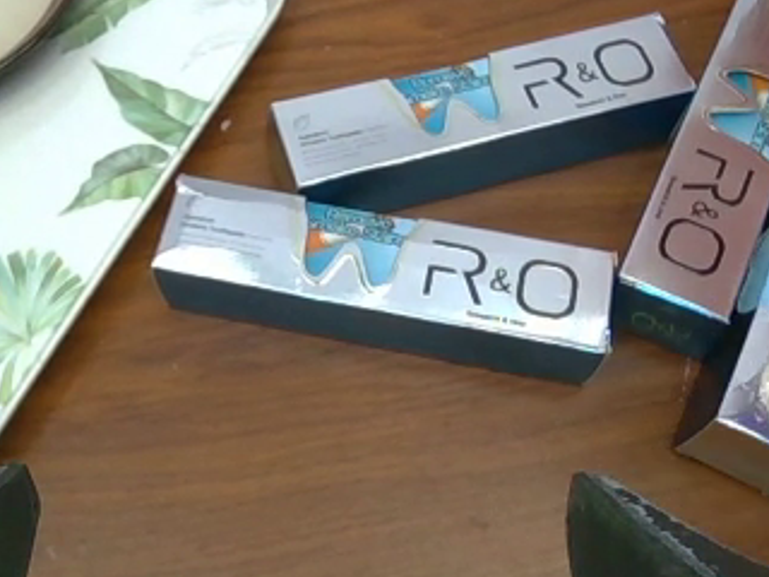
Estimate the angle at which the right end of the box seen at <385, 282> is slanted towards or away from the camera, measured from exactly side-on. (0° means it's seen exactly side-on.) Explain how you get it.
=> Ends: right <614, 326>; left <158, 239>
Axis, left to right (right, down, forward): (0.98, 0.19, -0.06)
Result: 4 degrees towards
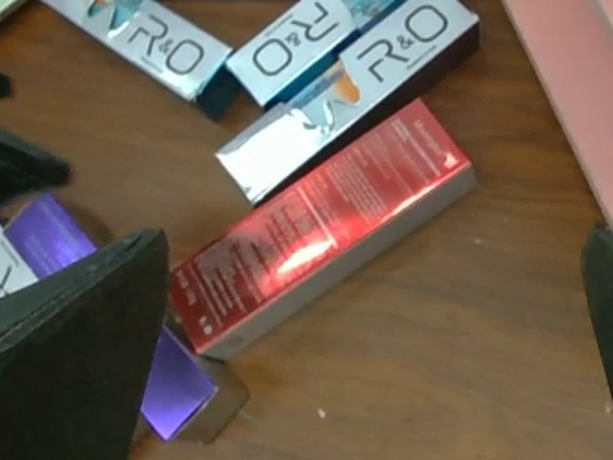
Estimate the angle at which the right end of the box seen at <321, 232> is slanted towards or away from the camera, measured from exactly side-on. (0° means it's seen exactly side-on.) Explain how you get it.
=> Ends: right <453, 139>; left <181, 330>
Axis, left to right (right, down, forward): (0.82, -0.57, -0.08)
Result: 4 degrees towards
